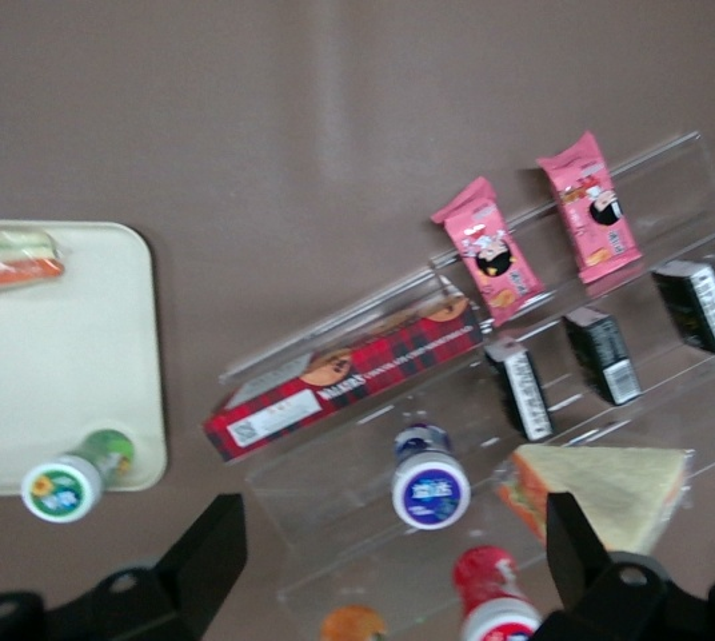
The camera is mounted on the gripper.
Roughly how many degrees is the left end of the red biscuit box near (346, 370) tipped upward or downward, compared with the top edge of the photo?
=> 26 deg down
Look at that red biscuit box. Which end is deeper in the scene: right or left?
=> Left
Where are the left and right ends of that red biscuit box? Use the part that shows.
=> (208, 437) and (473, 309)
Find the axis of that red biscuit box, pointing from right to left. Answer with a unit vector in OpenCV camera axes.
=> x=-0.89, y=0.43, z=0.12
